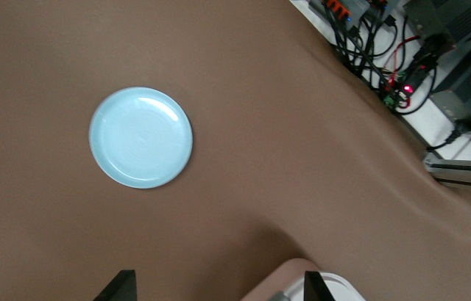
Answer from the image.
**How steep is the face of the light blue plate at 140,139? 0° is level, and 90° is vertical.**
1 degree

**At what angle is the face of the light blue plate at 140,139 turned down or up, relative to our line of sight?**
1 degree up

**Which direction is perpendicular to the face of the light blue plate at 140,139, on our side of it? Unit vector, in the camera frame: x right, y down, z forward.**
[0.06, 0.01, -1.00]

